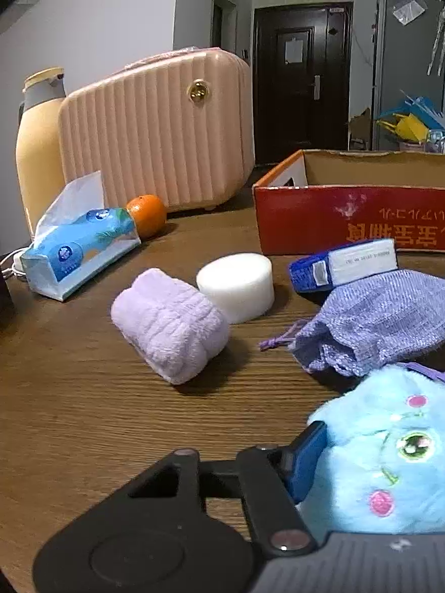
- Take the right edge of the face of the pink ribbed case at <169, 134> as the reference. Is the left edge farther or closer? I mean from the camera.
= farther
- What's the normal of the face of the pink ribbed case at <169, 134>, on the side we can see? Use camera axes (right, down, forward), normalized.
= x=-0.21, y=0.51, z=-0.83
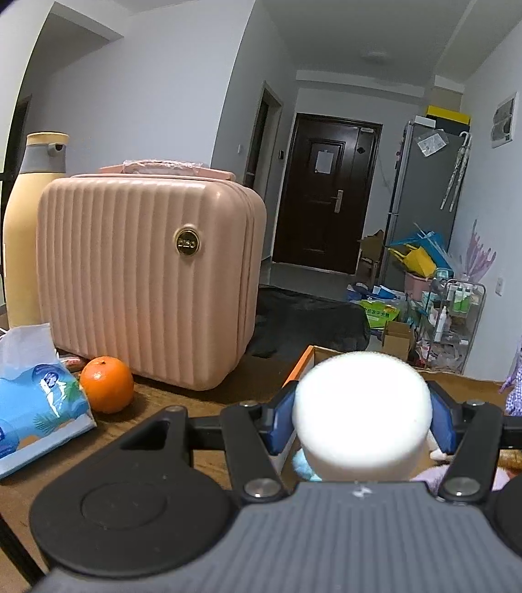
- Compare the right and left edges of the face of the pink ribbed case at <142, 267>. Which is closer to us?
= right
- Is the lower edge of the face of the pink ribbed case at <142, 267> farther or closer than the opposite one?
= farther
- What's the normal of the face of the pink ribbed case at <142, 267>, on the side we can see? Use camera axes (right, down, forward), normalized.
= x=-0.24, y=0.27, z=-0.93
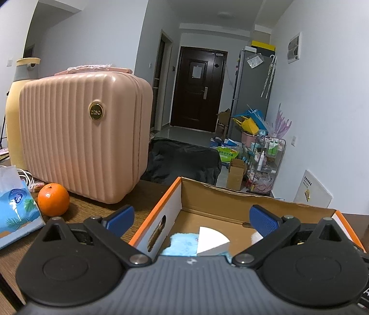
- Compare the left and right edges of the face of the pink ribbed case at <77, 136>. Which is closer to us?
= right
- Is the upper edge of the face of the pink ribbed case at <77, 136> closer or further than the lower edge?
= closer
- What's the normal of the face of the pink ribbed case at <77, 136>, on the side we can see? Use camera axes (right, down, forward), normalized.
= x=-0.14, y=0.34, z=-0.93
